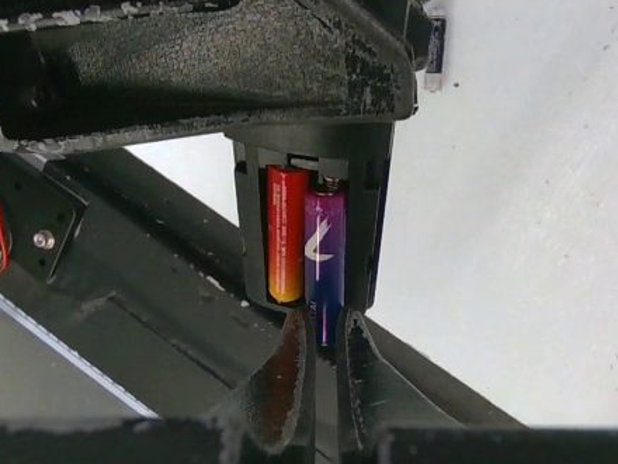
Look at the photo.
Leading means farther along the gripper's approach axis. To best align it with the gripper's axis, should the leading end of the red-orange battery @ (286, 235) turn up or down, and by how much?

turn it 74° down

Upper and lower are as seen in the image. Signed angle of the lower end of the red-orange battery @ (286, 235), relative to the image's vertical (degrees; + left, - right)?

-1

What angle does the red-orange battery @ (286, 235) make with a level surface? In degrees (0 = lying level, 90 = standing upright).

20°

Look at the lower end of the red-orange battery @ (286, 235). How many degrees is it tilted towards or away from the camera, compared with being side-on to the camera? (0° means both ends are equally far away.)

34° away from the camera

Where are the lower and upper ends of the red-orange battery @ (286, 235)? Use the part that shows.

(286, 304) and (285, 166)

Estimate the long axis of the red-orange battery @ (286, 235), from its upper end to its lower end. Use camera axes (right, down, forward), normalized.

[-0.02, 0.84, 0.54]

